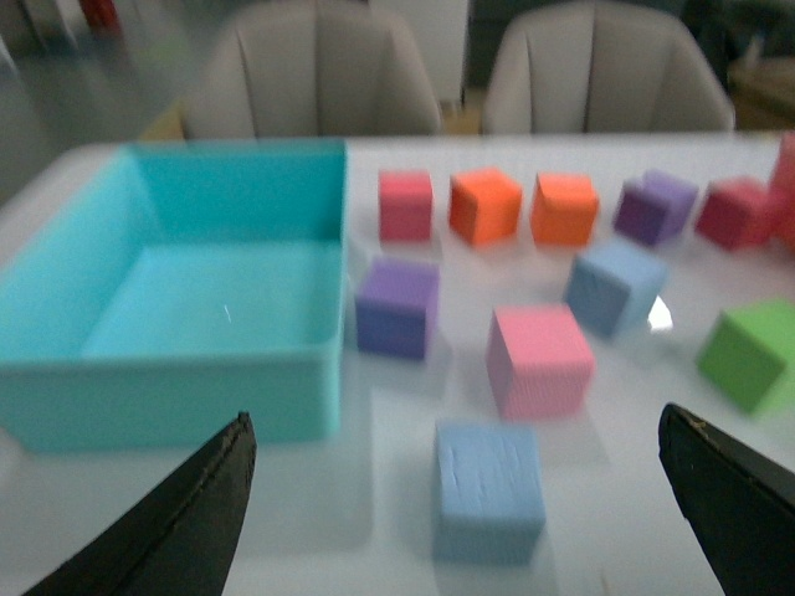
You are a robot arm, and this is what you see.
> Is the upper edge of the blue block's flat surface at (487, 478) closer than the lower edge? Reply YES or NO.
NO
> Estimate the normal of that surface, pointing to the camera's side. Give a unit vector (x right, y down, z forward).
x=0.00, y=-0.78, z=-0.62
